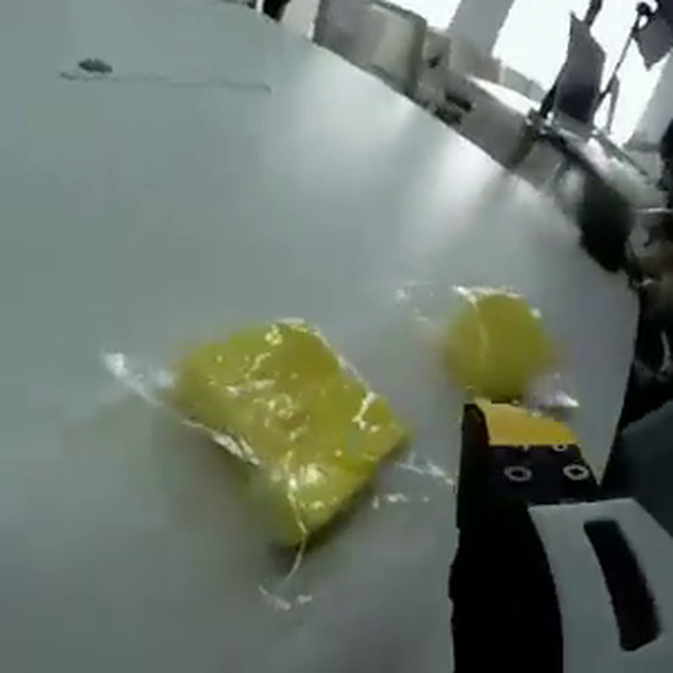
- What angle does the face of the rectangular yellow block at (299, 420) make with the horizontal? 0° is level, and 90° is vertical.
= 1°.
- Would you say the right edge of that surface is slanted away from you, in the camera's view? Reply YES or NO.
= YES
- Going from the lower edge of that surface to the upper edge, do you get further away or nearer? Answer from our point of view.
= Further away.
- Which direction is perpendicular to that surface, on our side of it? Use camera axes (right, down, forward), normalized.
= (0.47, -0.59, -0.66)
